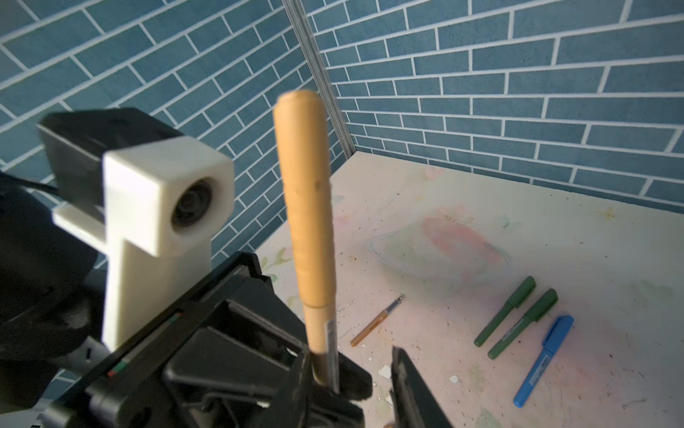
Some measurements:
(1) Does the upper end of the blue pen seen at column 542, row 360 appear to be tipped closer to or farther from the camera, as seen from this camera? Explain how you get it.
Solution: Ends: upper column 568, row 315; lower column 516, row 406
Axis, lower to upper (right, down, forward): x=0.70, y=-0.67, z=0.25
Result: farther from the camera
